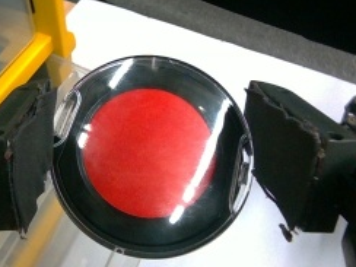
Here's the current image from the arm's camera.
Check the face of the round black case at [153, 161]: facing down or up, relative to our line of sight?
up

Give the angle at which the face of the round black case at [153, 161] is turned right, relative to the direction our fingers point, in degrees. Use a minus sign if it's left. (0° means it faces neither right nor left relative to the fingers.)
2

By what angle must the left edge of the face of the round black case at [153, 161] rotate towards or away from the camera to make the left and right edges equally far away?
turn it 7 deg away from the camera

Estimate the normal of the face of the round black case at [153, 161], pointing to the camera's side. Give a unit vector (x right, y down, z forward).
(0.19, -0.27, -0.94)

